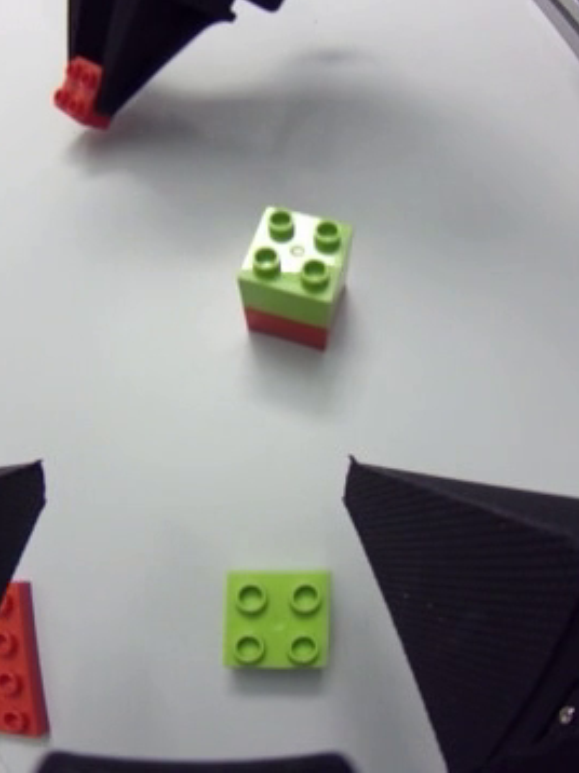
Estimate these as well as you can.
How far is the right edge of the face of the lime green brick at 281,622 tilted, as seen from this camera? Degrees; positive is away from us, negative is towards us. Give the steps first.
Normal (right, down, forward): (0.00, -0.36, -0.93)
Result: 0
